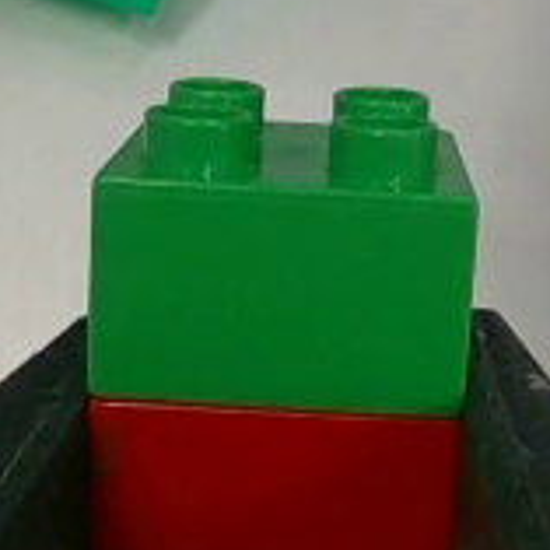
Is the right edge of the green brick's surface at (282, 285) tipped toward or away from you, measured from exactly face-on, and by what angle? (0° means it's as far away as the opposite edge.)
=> Toward me by 4 deg.
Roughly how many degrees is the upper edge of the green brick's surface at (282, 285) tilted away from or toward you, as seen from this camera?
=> Toward me by 15 deg.
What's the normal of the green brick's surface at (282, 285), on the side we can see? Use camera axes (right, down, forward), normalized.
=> [-0.07, 0.25, -0.97]
